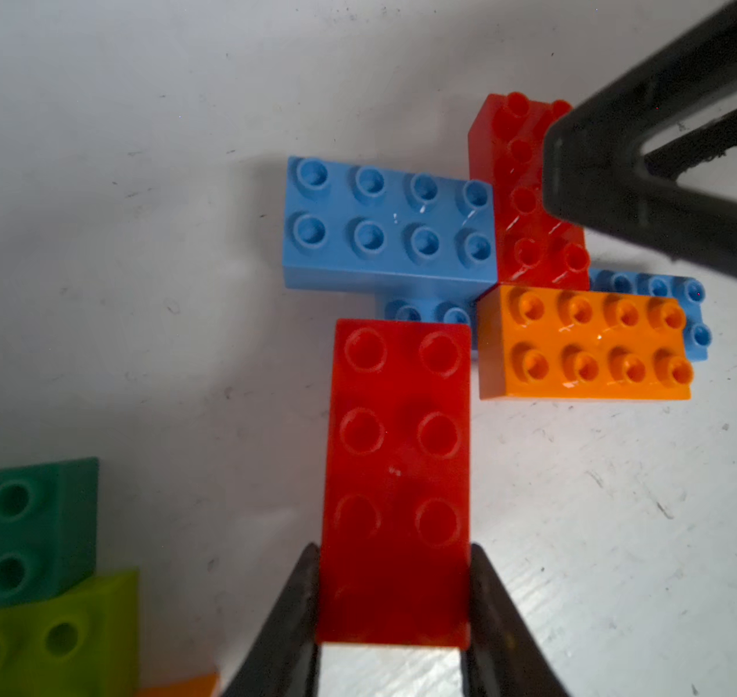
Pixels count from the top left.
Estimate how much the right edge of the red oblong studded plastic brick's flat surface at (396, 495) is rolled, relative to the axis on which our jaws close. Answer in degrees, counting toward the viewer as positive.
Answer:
-2
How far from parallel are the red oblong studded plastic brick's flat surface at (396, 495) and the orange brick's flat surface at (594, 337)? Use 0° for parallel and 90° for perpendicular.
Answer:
10 degrees
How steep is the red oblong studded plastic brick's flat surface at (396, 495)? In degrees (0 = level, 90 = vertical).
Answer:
9 degrees
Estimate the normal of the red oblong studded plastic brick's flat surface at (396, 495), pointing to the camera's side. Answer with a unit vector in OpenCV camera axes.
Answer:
(-0.02, -0.17, -0.99)
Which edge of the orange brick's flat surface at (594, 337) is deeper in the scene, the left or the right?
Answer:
Right
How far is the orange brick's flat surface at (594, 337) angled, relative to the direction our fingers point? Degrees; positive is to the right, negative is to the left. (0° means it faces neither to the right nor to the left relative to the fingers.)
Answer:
15
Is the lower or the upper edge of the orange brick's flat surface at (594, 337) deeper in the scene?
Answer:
Upper
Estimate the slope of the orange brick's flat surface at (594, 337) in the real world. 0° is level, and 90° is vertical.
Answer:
3 degrees
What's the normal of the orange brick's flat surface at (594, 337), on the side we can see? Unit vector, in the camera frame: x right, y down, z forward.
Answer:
(0.16, -0.14, -0.98)
